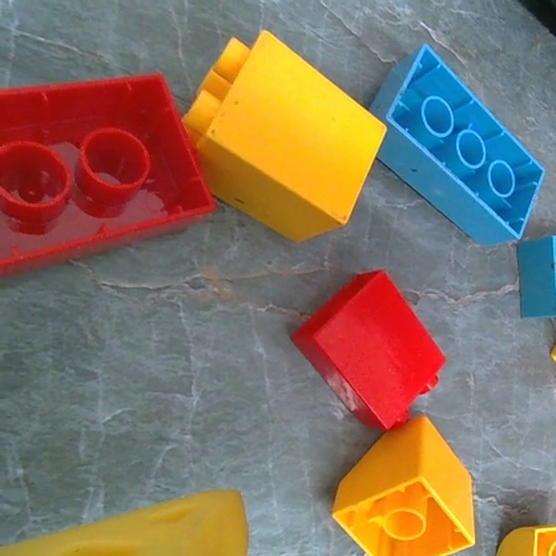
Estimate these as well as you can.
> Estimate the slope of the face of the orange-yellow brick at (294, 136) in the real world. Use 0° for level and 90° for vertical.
1 deg
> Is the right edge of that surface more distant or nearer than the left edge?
more distant
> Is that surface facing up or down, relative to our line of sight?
up
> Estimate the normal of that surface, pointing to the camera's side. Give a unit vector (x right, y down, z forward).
(0.36, -0.09, -0.93)
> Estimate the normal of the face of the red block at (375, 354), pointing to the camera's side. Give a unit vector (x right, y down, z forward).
(0.36, -0.11, -0.93)
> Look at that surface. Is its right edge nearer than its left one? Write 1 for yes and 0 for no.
0
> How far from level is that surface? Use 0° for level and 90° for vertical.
0 deg
